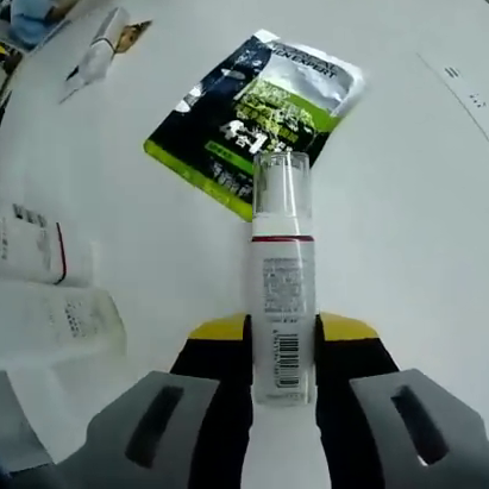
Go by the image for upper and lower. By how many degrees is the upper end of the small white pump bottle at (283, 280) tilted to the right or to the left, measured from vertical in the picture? 0°
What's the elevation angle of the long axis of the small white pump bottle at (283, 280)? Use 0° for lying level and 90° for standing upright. 2°
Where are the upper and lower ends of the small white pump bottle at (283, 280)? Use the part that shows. (283, 151) and (283, 406)
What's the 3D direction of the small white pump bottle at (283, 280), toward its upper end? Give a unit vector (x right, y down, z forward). (0.03, -0.99, 0.12)
